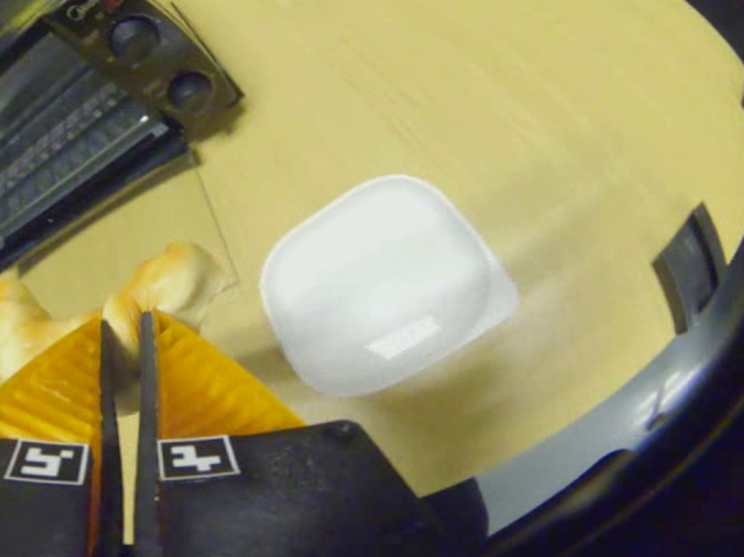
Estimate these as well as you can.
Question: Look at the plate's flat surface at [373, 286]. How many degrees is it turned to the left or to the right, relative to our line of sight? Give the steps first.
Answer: Normal (right, down, forward): x=-0.22, y=-0.19, z=-0.96
Result: 13° to the left

